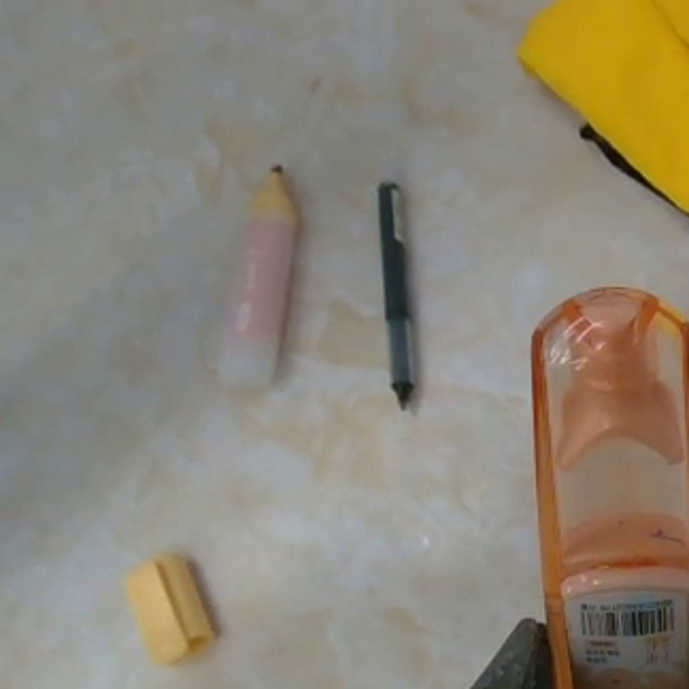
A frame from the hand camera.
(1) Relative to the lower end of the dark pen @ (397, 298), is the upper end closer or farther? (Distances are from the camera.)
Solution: Farther.
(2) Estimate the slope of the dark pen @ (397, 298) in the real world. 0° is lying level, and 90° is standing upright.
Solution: 1 degree.
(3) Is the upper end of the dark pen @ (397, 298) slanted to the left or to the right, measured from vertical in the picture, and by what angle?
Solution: Left by 4 degrees.
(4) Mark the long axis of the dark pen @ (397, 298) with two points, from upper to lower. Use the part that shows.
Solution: (388, 183) and (405, 407)
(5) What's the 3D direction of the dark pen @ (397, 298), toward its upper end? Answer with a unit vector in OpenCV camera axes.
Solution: (-0.02, -0.88, 0.48)
